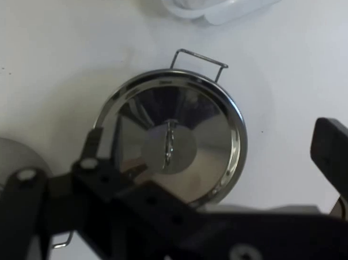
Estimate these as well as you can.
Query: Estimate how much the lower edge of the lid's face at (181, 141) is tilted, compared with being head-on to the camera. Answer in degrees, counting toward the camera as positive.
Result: -8
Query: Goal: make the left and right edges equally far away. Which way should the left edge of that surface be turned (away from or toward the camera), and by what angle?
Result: Turn it 2 degrees away from the camera.
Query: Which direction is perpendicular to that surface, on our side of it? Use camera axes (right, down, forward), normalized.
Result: [0.01, 0.10, -0.99]
